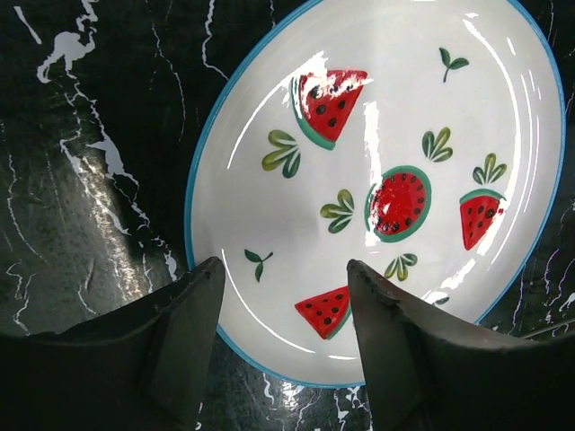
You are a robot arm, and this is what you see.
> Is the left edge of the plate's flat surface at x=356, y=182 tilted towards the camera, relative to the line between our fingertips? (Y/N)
Y
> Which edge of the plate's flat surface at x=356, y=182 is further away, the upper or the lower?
lower
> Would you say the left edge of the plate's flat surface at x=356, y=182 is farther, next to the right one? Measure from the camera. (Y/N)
N
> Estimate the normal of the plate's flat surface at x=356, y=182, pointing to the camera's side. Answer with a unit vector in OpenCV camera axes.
[0.31, 0.33, -0.89]
